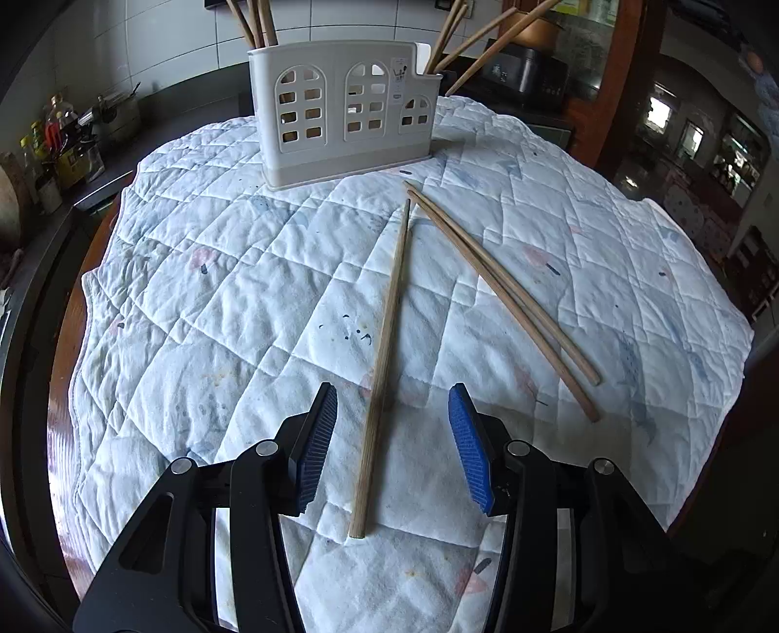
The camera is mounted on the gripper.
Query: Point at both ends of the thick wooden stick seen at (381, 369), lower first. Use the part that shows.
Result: (355, 538) and (408, 199)
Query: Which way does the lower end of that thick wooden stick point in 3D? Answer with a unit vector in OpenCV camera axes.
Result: [-0.13, 0.81, -0.57]
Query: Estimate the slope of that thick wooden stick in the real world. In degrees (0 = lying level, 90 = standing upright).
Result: 1°
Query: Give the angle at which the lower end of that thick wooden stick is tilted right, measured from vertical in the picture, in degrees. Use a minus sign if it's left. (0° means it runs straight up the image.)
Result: -9
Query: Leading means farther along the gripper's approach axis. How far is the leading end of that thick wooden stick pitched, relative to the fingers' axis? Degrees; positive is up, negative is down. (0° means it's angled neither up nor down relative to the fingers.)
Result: 39
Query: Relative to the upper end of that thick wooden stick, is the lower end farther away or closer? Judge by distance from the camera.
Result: Closer
